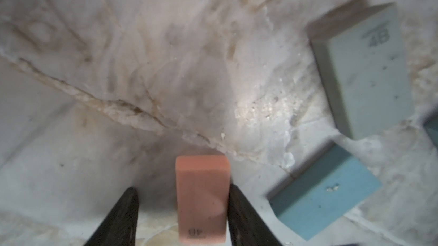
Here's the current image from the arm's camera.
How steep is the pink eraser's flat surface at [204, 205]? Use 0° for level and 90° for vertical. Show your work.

Normal (right, down, forward): [0.21, 0.41, -0.89]
Up: [0.18, 0.46, -0.87]
Result: 4°

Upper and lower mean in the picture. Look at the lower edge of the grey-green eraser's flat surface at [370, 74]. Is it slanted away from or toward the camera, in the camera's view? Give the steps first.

Normal (right, down, forward): [0.18, 0.45, -0.87]
Result: Away

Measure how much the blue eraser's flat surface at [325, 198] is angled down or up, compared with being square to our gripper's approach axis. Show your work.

Normal (right, down, forward): [0.17, 0.44, -0.88]
Fingers: [-0.17, -0.58, 0.79]
Result: Up by 10°

